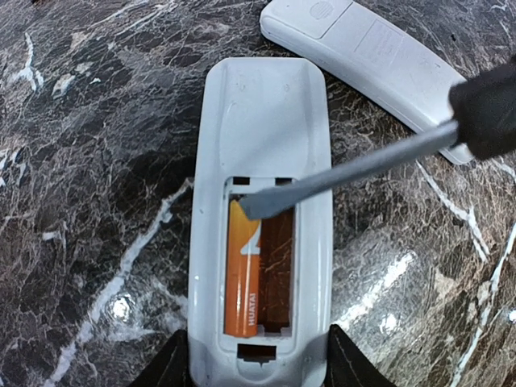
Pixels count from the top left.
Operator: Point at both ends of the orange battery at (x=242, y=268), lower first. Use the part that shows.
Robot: (x=240, y=336) and (x=244, y=200)
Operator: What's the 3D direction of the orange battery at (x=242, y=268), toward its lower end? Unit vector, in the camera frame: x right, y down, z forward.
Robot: x=-0.02, y=0.98, z=-0.21
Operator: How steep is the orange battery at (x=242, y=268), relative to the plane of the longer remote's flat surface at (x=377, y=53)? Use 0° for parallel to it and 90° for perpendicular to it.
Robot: 1°
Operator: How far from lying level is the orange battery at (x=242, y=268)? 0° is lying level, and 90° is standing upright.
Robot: 2°
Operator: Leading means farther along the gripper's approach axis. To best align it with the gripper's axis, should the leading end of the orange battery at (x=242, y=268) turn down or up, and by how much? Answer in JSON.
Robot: {"turn": "down", "degrees": 54}
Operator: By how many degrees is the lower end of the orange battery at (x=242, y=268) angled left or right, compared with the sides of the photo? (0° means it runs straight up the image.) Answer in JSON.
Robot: {"direction": "left", "degrees": 2}
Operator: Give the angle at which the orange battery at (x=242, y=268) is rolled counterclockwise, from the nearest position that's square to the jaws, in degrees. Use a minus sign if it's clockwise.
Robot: -3
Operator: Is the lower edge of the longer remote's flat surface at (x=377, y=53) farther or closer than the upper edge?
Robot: Closer
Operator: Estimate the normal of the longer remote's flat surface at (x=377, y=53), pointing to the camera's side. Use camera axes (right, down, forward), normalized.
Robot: x=0.06, y=-0.22, z=-0.97
